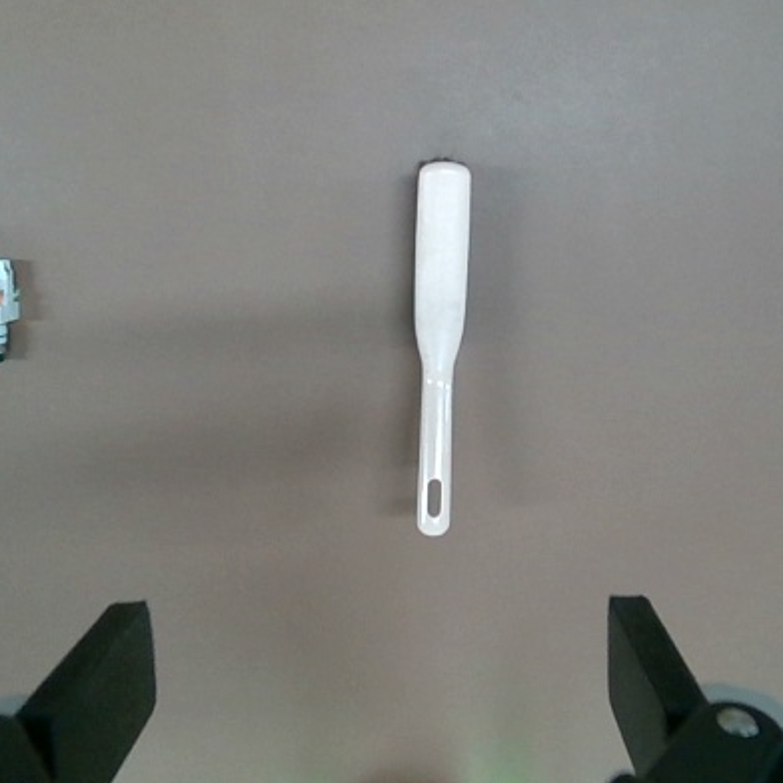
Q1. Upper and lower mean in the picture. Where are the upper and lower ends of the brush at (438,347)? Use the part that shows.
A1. (441,160) and (434,536)

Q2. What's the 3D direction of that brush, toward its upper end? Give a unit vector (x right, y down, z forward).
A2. [0.01, -0.97, -0.23]

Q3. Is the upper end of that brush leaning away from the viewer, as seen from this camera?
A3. no

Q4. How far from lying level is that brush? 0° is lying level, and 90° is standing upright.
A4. 2°

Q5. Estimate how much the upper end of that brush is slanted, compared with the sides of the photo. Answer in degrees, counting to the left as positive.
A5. -1

